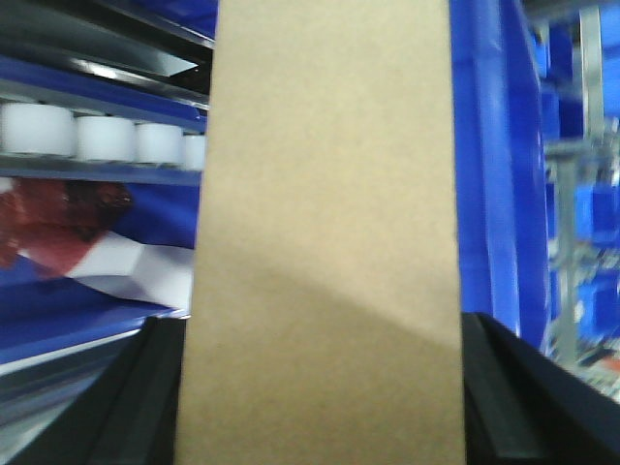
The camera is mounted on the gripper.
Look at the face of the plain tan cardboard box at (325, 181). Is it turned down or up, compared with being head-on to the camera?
up
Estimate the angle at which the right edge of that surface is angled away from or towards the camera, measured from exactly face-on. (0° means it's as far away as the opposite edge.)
3 deg towards the camera
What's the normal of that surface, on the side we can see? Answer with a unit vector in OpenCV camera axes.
[-0.08, -0.14, -0.99]
